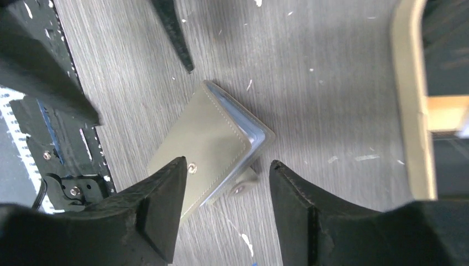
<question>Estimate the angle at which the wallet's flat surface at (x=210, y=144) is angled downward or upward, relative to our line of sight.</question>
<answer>Up by 6 deg</answer>
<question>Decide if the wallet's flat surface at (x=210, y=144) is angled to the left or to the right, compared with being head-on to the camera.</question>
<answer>Left</answer>
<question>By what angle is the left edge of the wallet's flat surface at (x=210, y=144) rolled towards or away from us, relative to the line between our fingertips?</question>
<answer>Away by 37 deg</answer>
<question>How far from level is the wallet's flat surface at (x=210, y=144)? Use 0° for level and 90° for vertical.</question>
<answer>32 deg</answer>
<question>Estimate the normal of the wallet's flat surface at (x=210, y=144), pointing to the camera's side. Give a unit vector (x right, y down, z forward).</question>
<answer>[-0.59, -0.11, -0.80]</answer>
